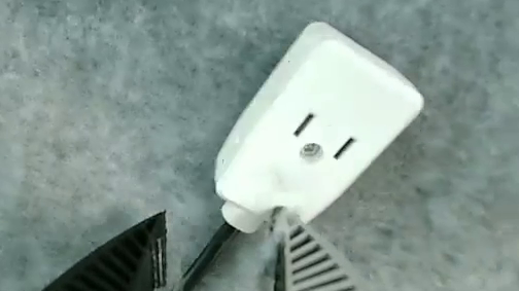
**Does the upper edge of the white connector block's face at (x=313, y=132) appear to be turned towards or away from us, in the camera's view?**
towards

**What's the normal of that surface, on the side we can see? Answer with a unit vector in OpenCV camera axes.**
(0.03, 0.37, -0.93)

